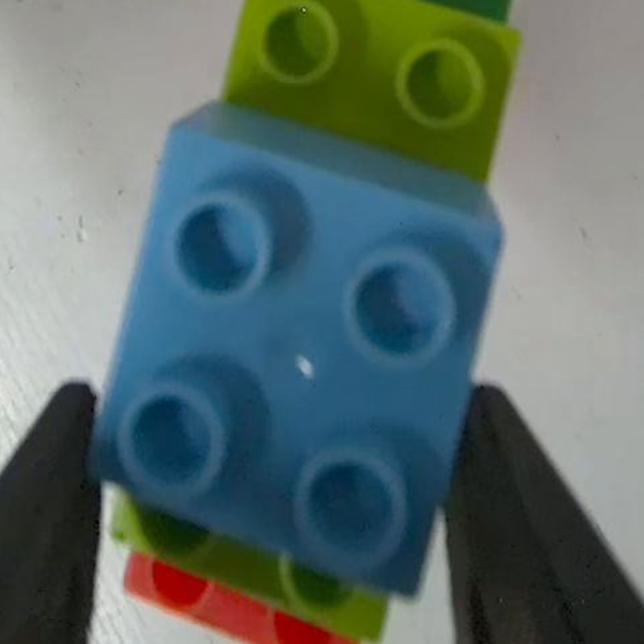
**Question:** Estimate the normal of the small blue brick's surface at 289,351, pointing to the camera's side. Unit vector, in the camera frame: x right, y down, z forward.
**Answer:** (0.00, 0.36, -0.93)

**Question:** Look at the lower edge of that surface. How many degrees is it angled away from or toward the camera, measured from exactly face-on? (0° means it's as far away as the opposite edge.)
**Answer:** Away from the camera by 23°.

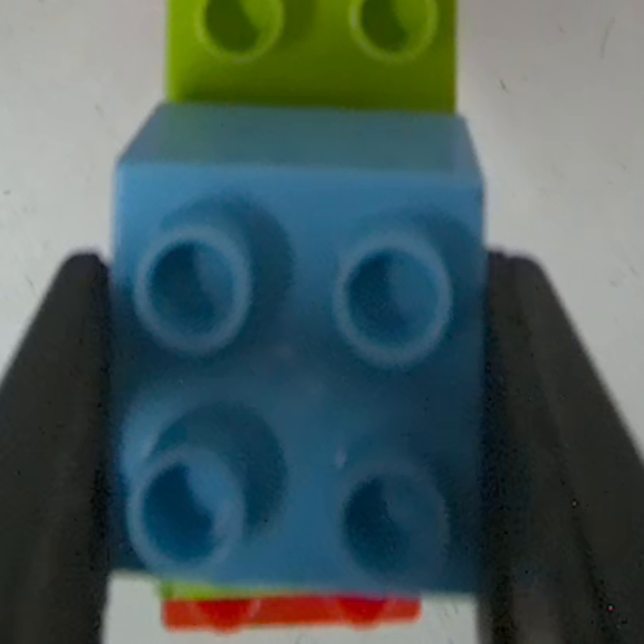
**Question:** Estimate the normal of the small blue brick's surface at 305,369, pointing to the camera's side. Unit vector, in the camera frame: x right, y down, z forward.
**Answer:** (0.03, 0.38, -0.92)

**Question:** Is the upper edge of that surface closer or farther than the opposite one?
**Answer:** Closer.

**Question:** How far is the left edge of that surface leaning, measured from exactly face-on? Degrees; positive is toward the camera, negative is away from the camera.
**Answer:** 1

